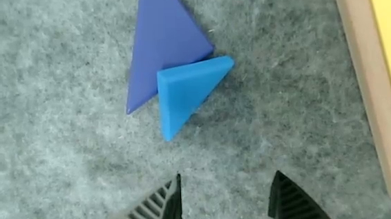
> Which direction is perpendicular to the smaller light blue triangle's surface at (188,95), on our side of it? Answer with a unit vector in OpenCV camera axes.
x=0.43, y=0.50, z=-0.75
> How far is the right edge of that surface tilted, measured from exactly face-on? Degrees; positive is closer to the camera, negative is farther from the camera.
-28
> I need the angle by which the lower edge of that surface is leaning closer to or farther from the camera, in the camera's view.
farther by 31°
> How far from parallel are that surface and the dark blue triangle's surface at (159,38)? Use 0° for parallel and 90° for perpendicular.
41°
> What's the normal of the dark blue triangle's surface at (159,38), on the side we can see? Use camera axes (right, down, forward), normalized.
x=0.00, y=0.01, z=-1.00
